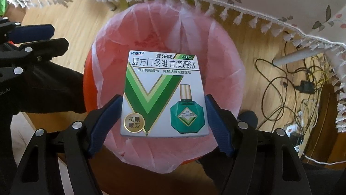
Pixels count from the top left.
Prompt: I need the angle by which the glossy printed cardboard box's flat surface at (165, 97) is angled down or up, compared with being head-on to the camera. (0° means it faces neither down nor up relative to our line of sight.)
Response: Up by 23 degrees

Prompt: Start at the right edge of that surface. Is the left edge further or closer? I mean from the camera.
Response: Closer

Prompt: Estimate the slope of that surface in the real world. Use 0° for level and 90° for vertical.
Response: 33 degrees

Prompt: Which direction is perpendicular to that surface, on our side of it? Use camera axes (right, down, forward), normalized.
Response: x=0.20, y=-0.39, z=-0.90

